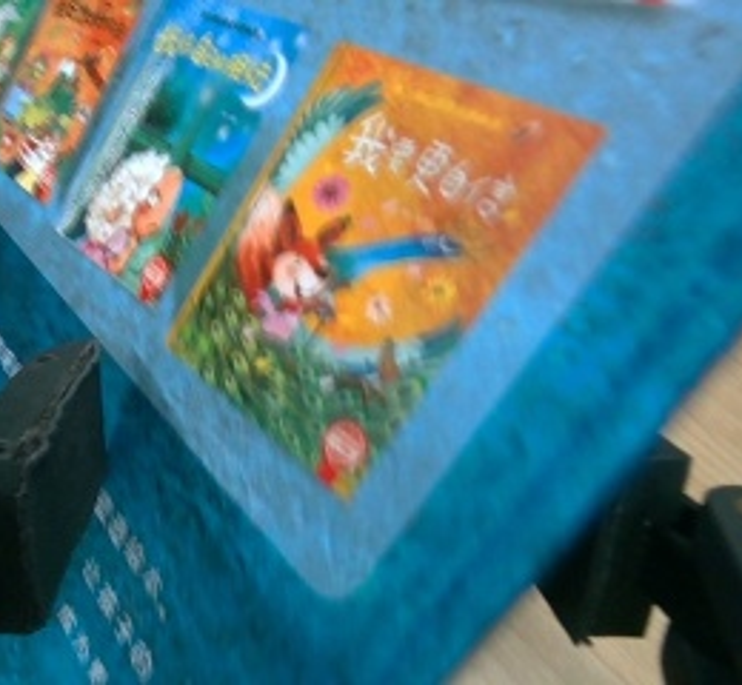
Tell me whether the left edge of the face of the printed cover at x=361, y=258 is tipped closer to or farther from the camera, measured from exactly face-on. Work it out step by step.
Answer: Normal (right, down, forward): [-0.37, -0.20, -0.91]
Result: farther
